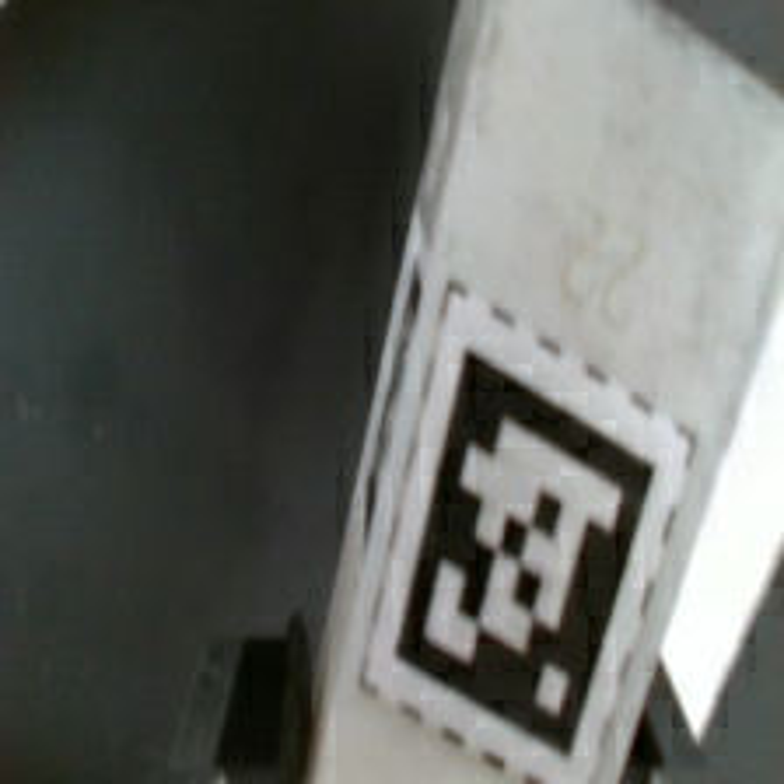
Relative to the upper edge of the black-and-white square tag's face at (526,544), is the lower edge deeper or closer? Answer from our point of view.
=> Deeper.
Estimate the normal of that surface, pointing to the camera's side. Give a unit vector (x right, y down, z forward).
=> x=-0.03, y=0.28, z=-0.96
